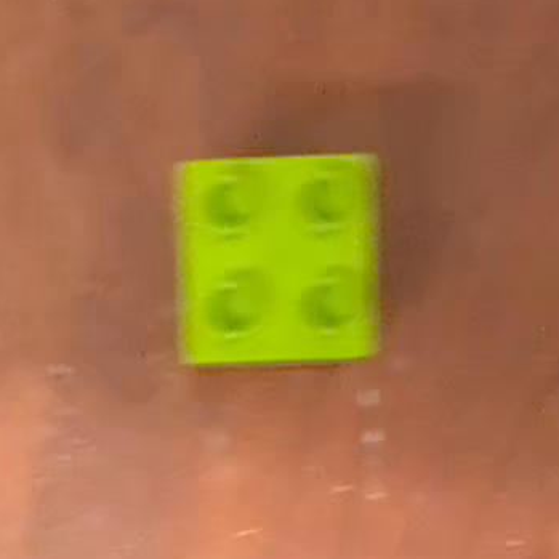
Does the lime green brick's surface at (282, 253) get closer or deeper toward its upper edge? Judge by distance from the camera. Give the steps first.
Normal (right, down, forward): (0.00, -0.12, -0.99)
Result: Deeper
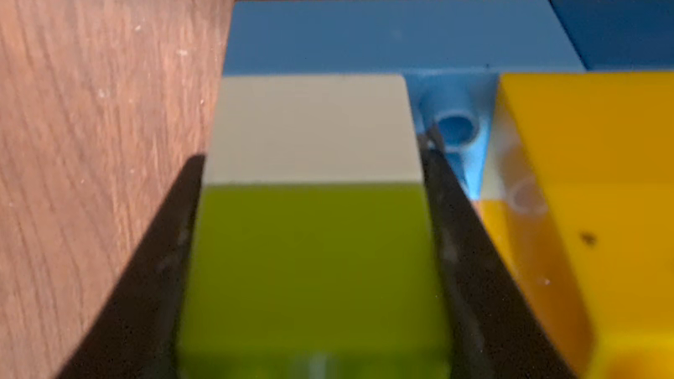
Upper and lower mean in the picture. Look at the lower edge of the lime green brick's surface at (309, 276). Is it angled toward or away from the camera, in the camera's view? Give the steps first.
Normal (right, down, forward): (0.00, -0.54, -0.84)
Result: Toward
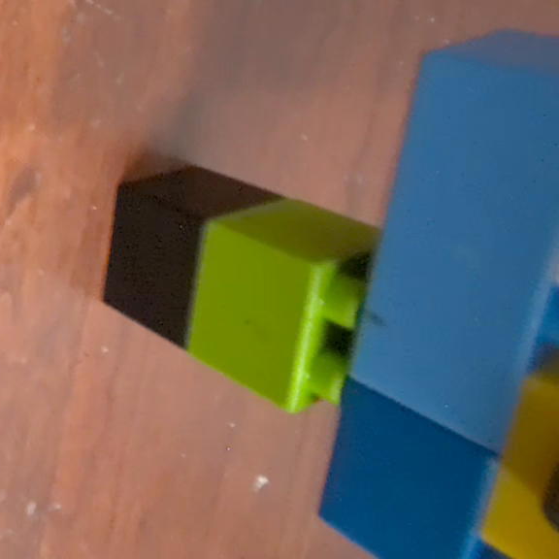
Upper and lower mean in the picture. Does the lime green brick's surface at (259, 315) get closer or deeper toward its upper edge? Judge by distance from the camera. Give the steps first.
Normal (right, down, forward): (-0.38, 0.29, -0.88)
Result: Closer
